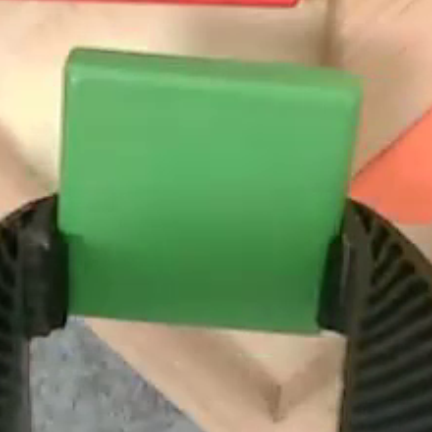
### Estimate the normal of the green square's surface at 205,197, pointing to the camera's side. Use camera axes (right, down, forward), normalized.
x=0.02, y=0.46, z=-0.89

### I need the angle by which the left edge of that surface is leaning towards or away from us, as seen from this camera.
0°

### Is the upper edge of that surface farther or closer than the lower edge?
closer

